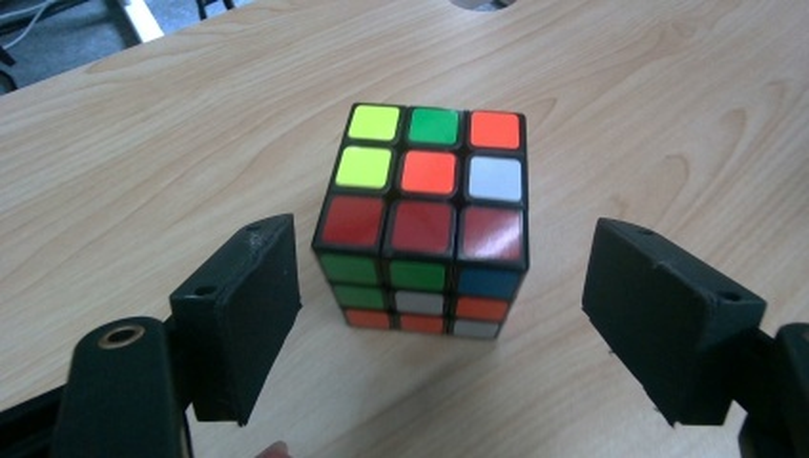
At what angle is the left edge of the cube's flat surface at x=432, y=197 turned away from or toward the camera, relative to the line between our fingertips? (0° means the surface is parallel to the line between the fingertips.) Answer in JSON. {"direction": "away", "degrees": 1}
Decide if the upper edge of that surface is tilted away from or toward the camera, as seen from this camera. away
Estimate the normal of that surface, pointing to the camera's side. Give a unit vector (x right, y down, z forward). [-0.02, -0.51, -0.86]
